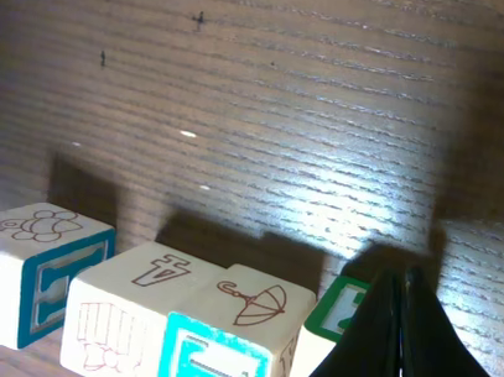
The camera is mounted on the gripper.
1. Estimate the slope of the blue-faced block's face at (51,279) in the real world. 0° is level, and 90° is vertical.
90°
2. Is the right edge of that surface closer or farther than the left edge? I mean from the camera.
farther
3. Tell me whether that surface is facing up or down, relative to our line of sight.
down
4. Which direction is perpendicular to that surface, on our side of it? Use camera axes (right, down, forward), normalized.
(0.85, 0.28, -0.44)
